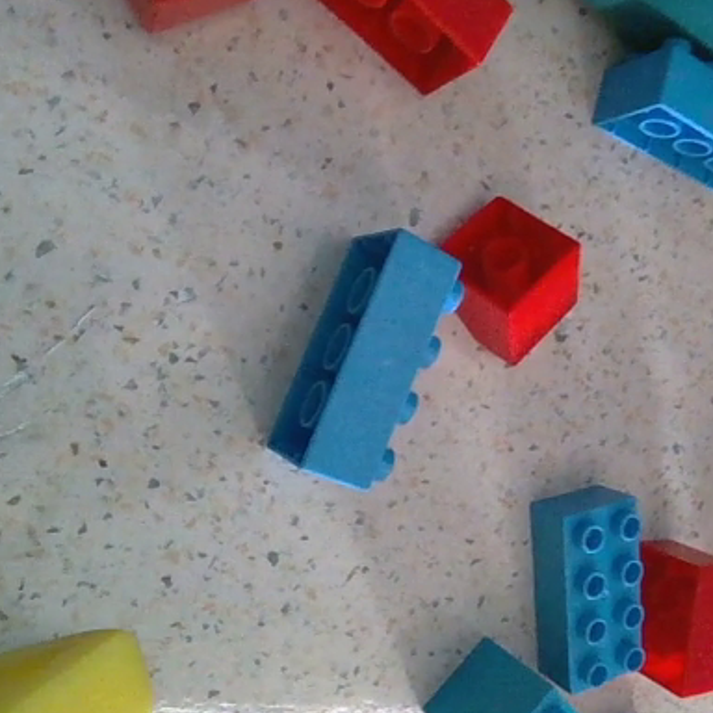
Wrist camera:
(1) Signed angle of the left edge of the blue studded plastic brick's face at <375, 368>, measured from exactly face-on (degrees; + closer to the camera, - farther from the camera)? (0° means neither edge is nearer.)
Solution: 23
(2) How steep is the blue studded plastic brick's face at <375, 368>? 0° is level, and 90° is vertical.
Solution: 0°
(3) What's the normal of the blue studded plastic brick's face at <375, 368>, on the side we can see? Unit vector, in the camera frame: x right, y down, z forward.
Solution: [0.36, 0.06, -0.93]
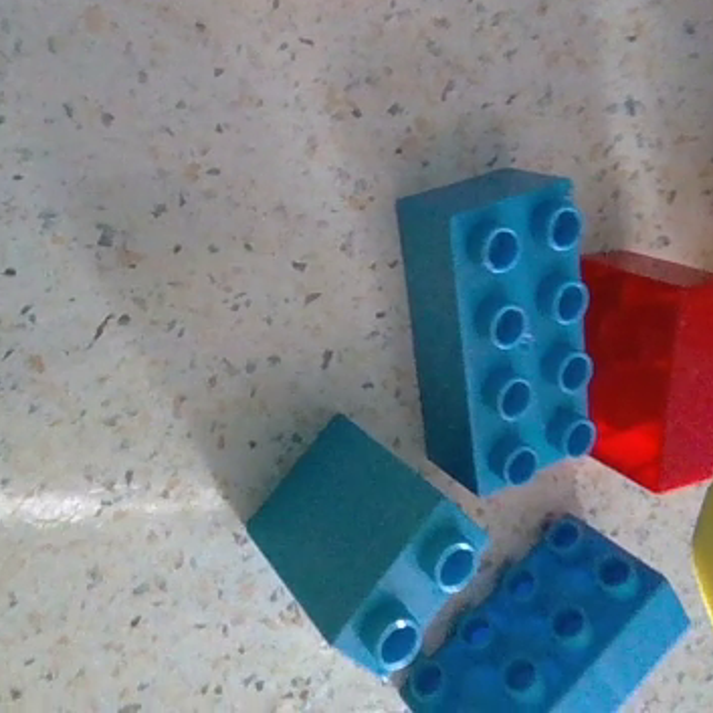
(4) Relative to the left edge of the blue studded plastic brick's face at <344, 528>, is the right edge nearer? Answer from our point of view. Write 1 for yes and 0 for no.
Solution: 1
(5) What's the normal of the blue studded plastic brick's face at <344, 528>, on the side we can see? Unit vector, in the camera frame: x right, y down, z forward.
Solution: [-0.59, -0.55, -0.60]
